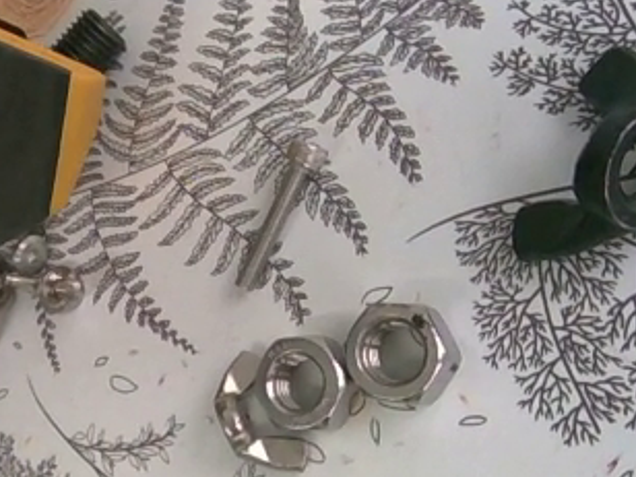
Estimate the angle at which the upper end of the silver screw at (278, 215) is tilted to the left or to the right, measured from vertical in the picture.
right by 25°
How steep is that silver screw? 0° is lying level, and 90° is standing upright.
4°
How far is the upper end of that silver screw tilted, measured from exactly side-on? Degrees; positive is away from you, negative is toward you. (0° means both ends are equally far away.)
-5
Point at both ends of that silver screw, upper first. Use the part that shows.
(312, 142) and (244, 287)
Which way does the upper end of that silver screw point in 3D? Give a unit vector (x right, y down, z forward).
x=0.42, y=-0.90, z=-0.09
